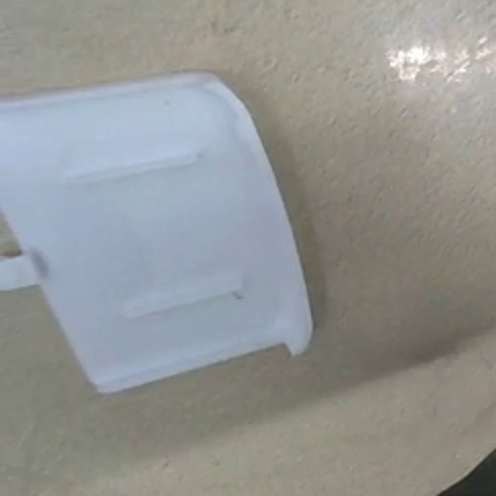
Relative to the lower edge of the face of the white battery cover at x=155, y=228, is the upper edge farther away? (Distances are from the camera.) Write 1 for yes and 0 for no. 0
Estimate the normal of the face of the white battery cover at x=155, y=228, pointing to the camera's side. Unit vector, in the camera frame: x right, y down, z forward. (0.07, 0.43, -0.90)
